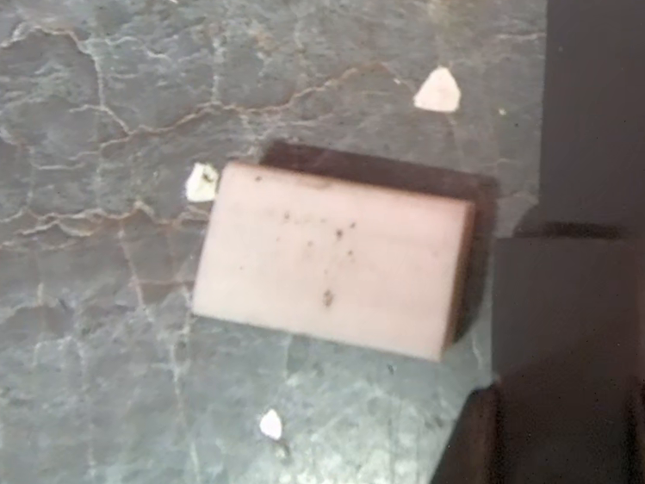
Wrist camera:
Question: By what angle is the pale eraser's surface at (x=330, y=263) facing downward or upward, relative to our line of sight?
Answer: 4 degrees down.

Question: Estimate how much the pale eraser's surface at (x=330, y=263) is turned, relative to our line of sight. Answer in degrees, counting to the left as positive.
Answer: 25

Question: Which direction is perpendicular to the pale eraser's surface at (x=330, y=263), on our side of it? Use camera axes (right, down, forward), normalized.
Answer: [-0.43, 0.04, -0.90]

